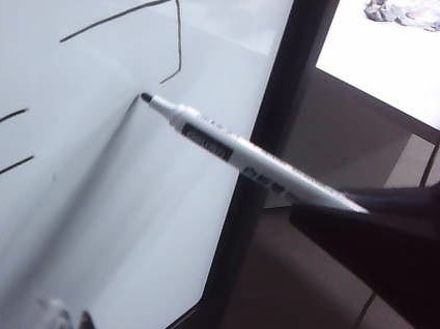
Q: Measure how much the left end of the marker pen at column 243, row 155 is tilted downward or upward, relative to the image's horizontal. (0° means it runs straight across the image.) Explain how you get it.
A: Ends: left column 139, row 97; right column 361, row 221
Result: 29° upward.
